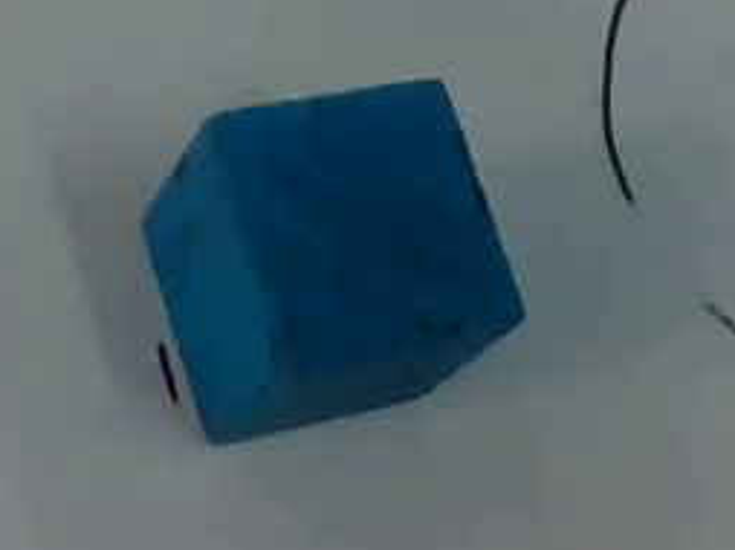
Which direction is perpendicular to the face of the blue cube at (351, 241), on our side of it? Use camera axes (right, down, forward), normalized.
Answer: [0.34, -0.33, -0.88]
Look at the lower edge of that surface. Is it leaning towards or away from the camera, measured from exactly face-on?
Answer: Towards.
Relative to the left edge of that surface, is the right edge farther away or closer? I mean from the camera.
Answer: Farther away.
